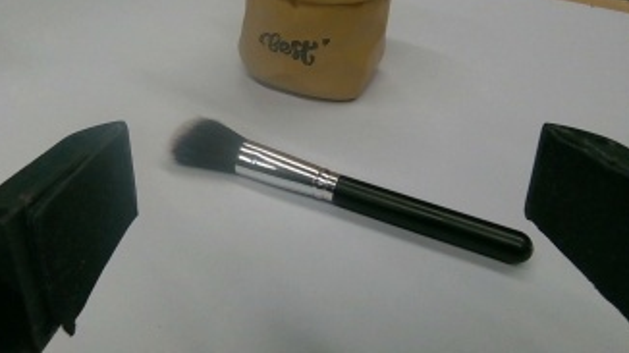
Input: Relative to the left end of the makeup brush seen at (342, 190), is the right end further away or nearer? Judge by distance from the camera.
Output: Nearer.
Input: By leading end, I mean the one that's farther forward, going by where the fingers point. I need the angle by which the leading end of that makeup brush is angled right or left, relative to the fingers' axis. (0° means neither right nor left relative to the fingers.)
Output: 67° left.
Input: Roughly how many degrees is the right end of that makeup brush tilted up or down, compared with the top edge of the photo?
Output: 19° down.
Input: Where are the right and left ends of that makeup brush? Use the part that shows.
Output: (530, 254) and (176, 135)
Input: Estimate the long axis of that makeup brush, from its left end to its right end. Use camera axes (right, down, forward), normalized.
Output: [0.92, 0.30, -0.23]
